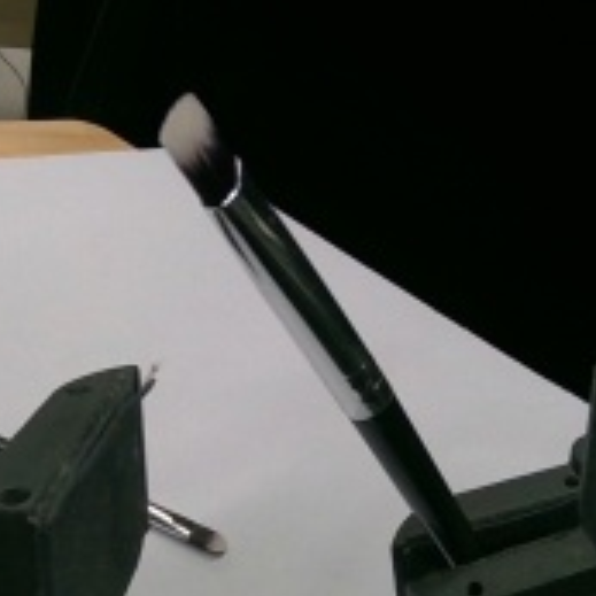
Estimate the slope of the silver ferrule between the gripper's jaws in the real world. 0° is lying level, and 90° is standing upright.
42°
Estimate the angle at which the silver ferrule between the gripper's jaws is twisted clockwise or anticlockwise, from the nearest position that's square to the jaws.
Anticlockwise by 31°
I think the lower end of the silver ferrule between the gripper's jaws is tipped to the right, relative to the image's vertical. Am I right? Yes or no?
Yes
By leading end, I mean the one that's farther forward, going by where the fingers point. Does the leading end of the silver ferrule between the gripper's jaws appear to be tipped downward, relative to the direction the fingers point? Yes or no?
Yes
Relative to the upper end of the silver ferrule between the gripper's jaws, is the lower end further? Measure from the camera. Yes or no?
Yes
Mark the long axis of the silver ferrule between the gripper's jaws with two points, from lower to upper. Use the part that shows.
column 377, row 412 and column 223, row 181
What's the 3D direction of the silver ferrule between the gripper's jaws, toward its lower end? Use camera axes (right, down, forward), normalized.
x=0.45, y=0.67, z=0.59
